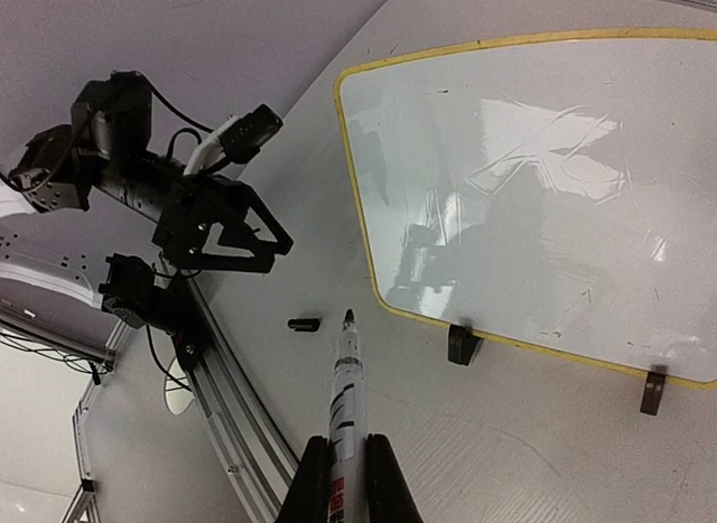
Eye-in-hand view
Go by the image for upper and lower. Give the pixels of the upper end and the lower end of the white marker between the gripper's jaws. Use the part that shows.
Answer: 347,310 and 348,522
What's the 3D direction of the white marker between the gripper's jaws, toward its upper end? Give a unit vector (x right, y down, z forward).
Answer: [-0.03, -0.47, 0.88]
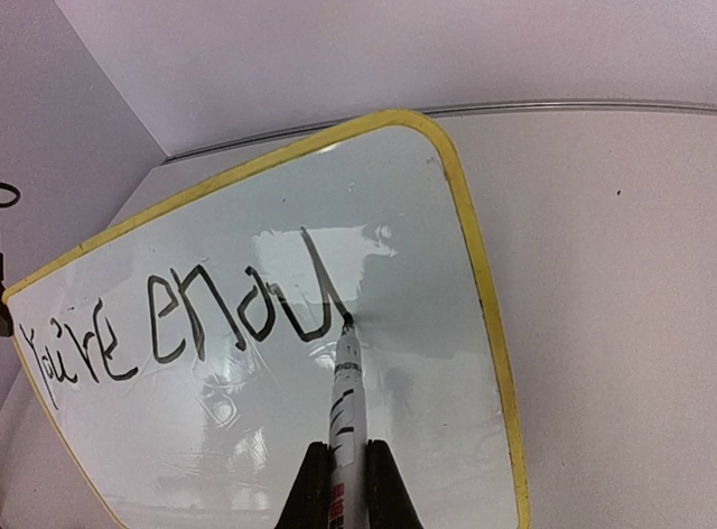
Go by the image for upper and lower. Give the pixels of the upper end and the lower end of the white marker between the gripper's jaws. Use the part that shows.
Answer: 349,314 and 347,528
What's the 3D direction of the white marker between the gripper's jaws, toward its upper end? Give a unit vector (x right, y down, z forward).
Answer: [-0.02, -0.34, 0.94]
